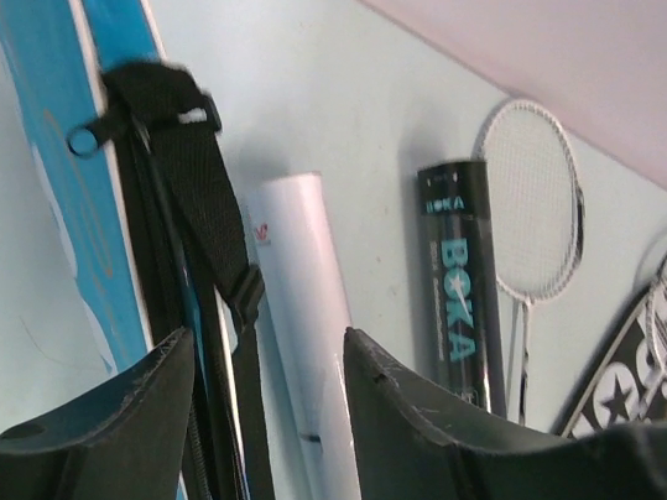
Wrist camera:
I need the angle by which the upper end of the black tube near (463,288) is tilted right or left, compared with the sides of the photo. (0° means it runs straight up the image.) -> 6° left
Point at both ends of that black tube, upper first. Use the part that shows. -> (448,162) and (476,417)
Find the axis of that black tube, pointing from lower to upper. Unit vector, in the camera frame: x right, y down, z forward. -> x=-0.11, y=-0.99, z=0.06
